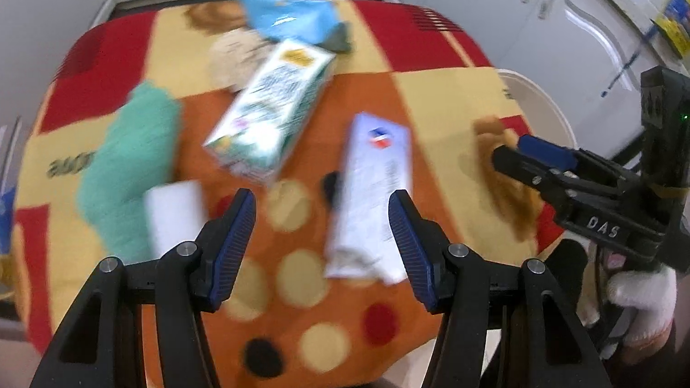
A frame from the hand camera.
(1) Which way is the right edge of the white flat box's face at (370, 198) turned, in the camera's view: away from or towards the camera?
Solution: away
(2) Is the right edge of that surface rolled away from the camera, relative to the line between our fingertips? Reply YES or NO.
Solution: YES
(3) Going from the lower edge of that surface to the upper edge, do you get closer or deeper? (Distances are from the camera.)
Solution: deeper
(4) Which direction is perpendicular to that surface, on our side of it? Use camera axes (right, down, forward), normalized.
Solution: x=0.25, y=-0.38, z=-0.89
